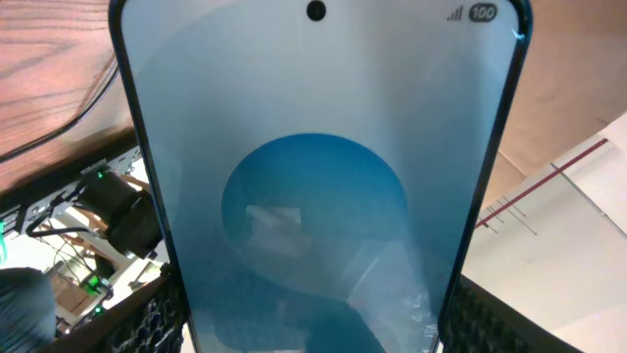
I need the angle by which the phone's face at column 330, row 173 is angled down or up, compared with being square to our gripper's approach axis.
up by 1°

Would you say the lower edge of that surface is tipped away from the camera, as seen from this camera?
yes

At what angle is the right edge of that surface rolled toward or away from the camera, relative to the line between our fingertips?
toward the camera by 1°

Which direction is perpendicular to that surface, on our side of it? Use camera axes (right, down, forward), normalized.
(-0.03, 0.43, -0.90)

